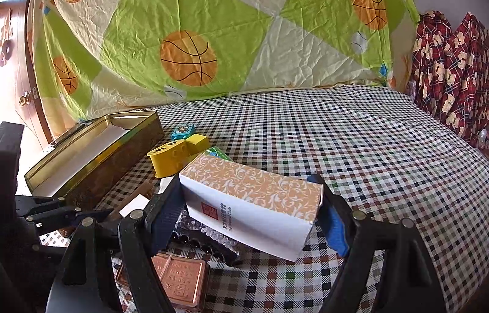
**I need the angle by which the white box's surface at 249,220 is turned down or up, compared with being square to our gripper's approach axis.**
6° down

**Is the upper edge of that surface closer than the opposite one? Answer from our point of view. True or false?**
true

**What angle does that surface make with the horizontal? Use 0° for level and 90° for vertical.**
83°

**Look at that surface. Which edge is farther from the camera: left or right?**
the left edge

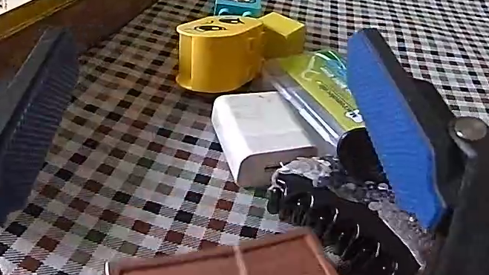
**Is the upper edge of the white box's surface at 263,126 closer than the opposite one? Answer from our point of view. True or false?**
false

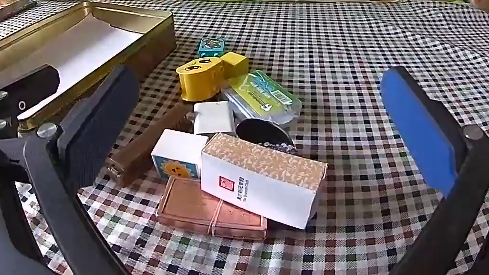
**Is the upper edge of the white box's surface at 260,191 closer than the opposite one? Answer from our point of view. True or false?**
true

